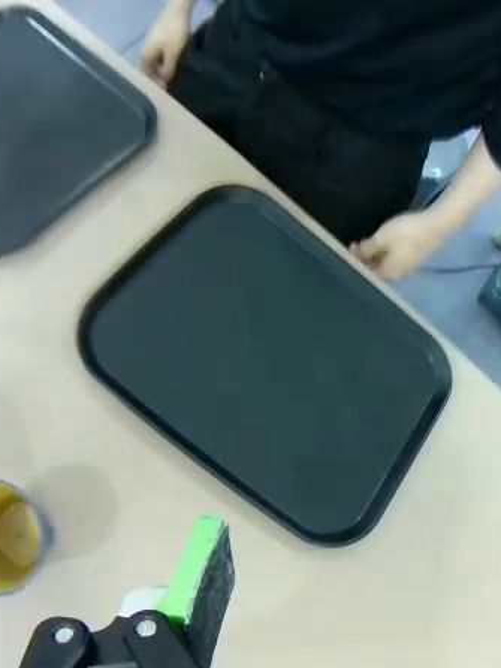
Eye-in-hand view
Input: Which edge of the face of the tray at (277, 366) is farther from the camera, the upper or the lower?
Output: upper
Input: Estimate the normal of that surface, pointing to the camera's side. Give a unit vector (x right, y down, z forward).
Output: [0.23, -0.32, -0.92]
